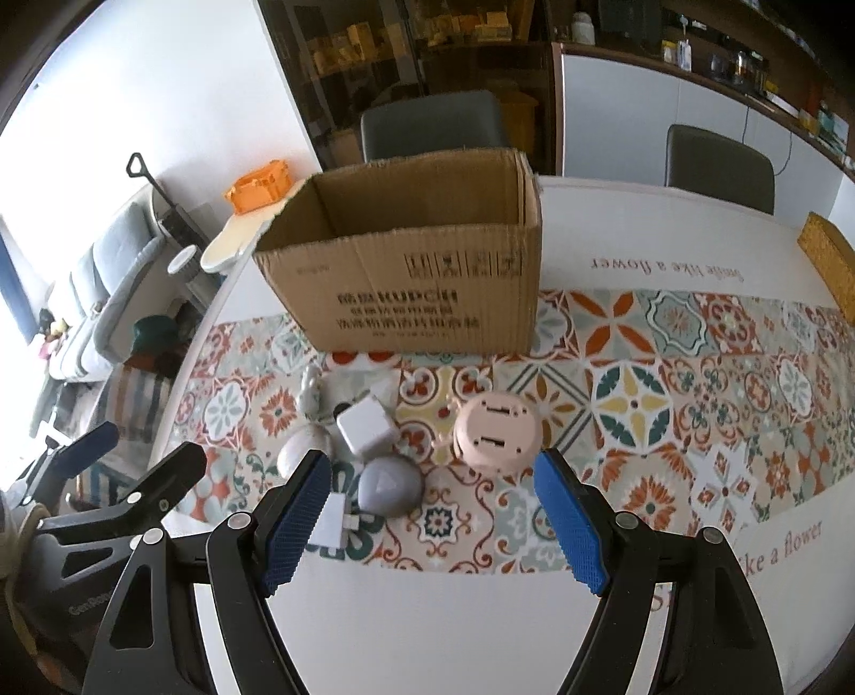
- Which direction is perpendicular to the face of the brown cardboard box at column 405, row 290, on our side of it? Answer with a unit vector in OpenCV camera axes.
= x=-0.12, y=0.83, z=-0.55
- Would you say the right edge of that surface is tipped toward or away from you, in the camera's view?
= toward me
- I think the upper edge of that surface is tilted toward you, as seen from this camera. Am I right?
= yes
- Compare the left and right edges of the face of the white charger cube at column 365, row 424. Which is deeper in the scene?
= the left edge
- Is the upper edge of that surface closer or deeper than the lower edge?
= deeper
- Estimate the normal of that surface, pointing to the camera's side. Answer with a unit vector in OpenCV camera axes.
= x=-0.21, y=-0.53, z=-0.82
